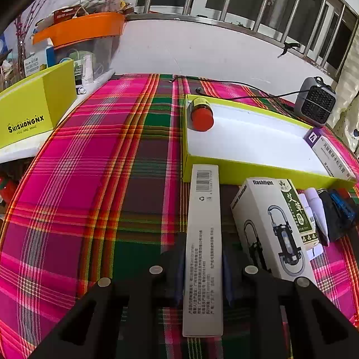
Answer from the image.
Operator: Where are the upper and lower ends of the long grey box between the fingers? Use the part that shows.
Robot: (206, 164) and (202, 338)
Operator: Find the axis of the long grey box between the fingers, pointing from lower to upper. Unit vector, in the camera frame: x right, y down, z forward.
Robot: [0.11, -0.74, 0.66]
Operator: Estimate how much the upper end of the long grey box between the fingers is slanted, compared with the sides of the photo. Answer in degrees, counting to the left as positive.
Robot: -1
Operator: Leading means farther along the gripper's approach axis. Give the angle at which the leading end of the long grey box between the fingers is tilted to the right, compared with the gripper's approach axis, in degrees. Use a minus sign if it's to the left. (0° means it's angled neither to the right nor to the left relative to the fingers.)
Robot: 2
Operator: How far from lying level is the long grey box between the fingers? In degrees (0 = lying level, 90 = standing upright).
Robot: 0°
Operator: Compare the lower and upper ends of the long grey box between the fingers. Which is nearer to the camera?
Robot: lower
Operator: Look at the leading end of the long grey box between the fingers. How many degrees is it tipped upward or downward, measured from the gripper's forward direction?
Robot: up by 37°
